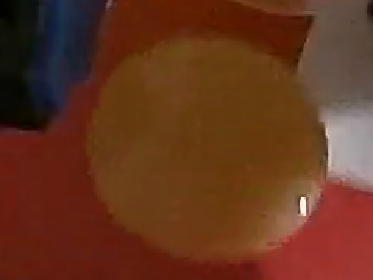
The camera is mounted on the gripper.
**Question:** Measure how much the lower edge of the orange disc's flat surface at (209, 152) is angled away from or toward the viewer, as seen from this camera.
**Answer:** 6 degrees away

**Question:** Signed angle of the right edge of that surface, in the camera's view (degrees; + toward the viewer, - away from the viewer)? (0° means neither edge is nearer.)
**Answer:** 11

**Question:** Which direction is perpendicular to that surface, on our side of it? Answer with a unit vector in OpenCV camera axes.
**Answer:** [-0.21, 0.09, -0.97]

